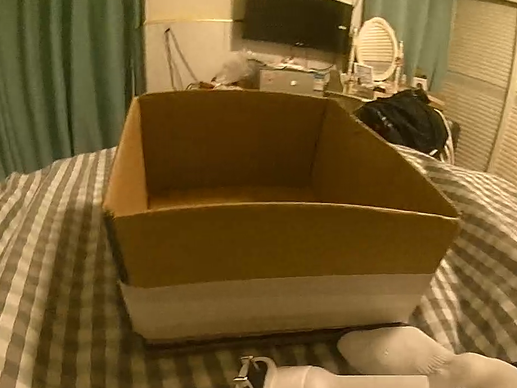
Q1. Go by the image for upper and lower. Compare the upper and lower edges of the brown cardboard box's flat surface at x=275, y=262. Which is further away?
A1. lower

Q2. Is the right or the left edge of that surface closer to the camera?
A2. left

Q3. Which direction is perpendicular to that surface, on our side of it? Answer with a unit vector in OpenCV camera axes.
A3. (0.18, 0.47, -0.86)

